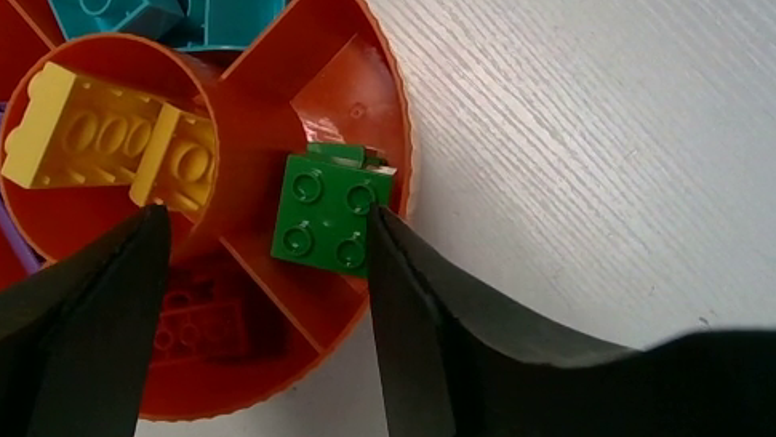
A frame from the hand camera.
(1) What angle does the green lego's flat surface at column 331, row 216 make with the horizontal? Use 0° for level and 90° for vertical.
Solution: 7 deg.
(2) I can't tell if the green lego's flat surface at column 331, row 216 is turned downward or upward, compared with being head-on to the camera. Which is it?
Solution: Down.
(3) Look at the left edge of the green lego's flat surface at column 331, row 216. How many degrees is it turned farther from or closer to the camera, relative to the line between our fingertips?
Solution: 12 deg farther.
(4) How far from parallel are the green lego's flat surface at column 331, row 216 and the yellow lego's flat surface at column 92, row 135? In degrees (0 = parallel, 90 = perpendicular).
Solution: 64 deg.
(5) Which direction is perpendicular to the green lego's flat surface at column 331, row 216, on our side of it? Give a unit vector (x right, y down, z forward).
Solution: (-0.07, 0.19, -0.98)
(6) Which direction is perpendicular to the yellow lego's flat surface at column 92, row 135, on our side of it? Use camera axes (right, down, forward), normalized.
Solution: (0.77, 0.50, -0.40)
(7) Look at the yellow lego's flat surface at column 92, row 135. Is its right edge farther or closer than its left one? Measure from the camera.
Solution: Farther.
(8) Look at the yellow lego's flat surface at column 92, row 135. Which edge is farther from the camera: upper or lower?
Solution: Lower.
